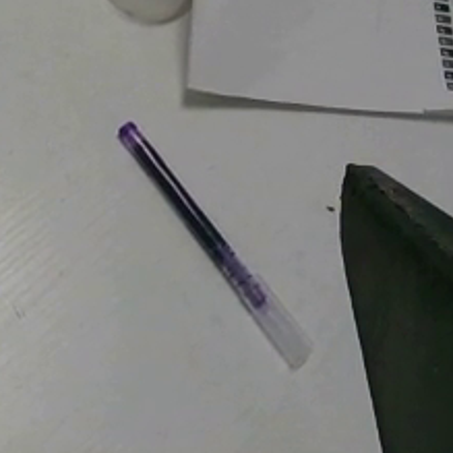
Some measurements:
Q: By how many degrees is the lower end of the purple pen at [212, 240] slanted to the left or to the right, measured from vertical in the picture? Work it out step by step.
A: Ends: lower [305, 361]; upper [123, 126]
Result: to the right by 38°
